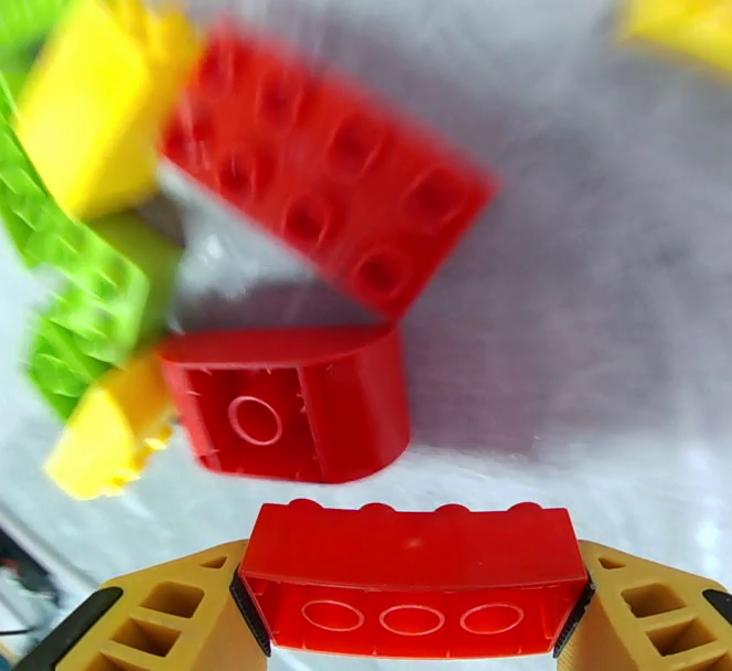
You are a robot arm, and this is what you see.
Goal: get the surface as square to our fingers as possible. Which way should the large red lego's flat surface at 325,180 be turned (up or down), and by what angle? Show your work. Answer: Normal (right, down, forward): x=-0.20, y=0.37, z=-0.91
Fingers: x=0.08, y=-0.45, z=0.89
Result: Turn it down by 5°.
